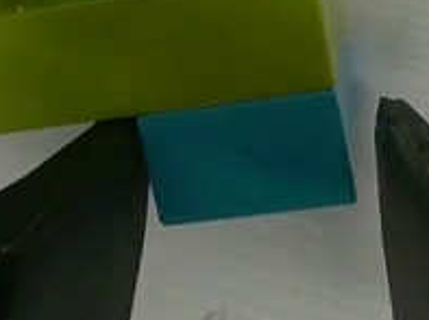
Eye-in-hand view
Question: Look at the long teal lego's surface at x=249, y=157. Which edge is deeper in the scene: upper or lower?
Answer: Lower.

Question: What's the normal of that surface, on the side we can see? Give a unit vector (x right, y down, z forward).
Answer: (-0.12, 0.50, -0.86)

